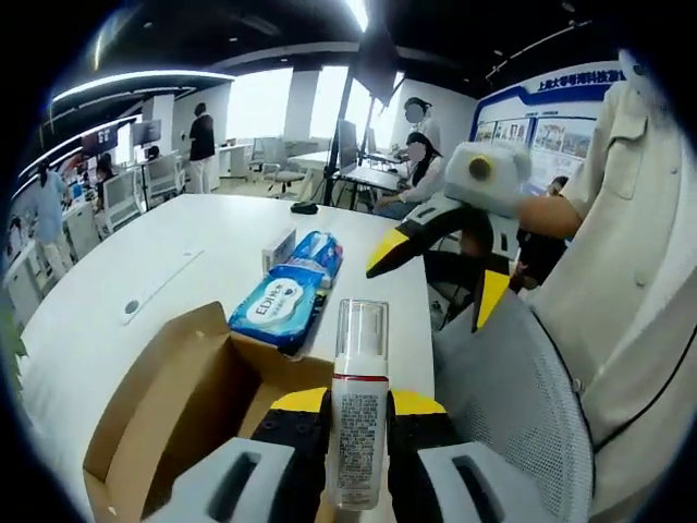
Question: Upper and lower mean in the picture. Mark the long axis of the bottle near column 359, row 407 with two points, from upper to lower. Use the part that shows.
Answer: column 364, row 300 and column 354, row 510

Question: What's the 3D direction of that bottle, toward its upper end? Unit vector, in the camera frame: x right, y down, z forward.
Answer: x=0.06, y=-0.89, z=0.45

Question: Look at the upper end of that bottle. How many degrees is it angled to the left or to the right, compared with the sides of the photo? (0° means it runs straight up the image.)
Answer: right by 3 deg

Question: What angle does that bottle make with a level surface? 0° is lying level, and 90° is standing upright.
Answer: 32 deg

